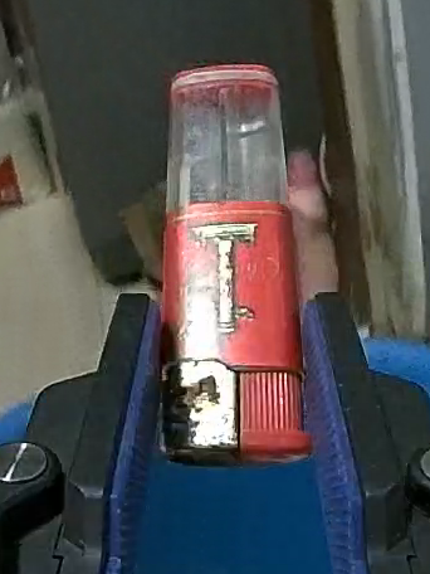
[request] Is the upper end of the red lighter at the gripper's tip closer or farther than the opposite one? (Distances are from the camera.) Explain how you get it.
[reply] Ends: upper (224,66); lower (234,462)
Axis, lower to upper (right, down, forward): [-0.01, -0.86, 0.51]
Result: Farther
